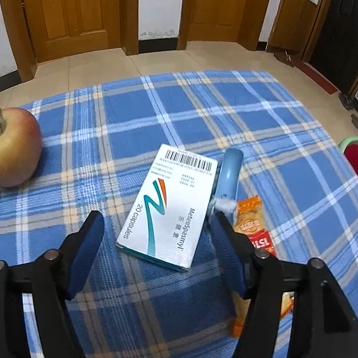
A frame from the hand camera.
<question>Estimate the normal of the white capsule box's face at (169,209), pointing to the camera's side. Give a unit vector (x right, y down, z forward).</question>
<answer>[0.12, -0.52, -0.84]</answer>
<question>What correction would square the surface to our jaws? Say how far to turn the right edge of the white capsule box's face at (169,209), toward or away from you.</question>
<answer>turn it toward me by 2 degrees</answer>
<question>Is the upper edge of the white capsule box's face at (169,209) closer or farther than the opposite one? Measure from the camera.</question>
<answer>farther</answer>
